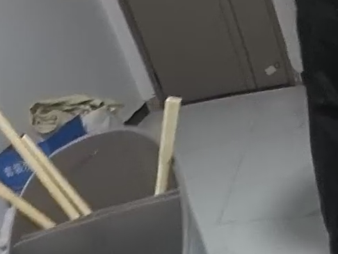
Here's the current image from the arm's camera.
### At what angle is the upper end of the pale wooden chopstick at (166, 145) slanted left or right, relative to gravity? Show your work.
Ends: upper (173, 96); lower (160, 195)
Axis, lower to upper (right, down, forward): [0.12, -0.93, -0.35]
Up: [-0.32, -0.91, -0.26]
Result: Right by 25°

